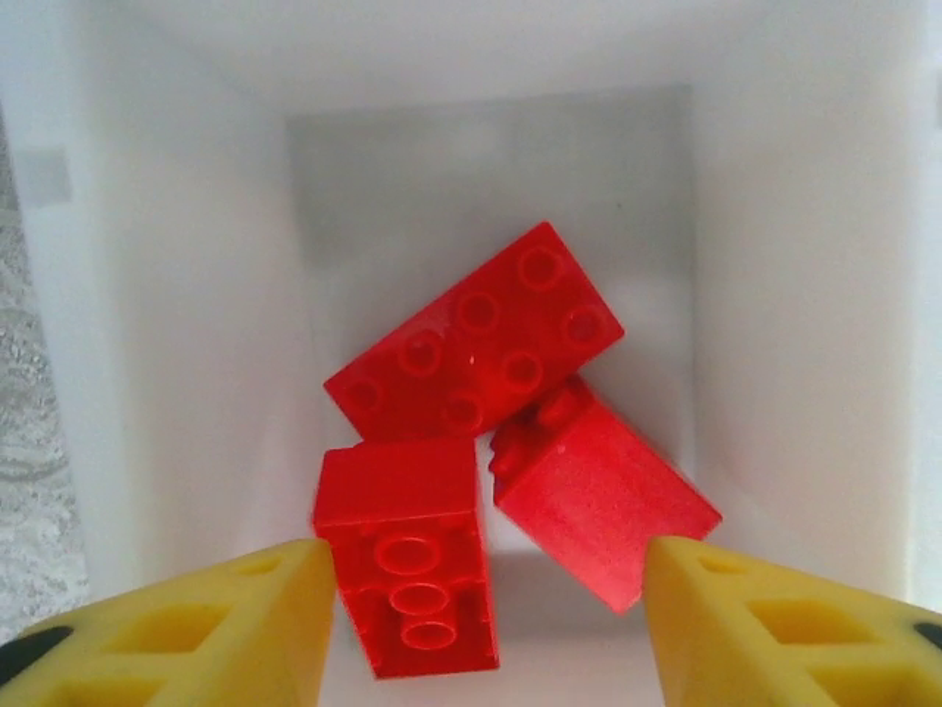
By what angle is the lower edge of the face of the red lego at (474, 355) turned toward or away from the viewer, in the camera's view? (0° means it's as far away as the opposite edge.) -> 7 deg away.
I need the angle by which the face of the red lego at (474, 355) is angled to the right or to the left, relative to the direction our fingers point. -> 1 deg left.
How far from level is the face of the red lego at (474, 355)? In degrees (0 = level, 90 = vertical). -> 3 deg.
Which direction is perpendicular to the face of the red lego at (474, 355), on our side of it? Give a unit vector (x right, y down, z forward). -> [-0.05, 0.12, -0.99]
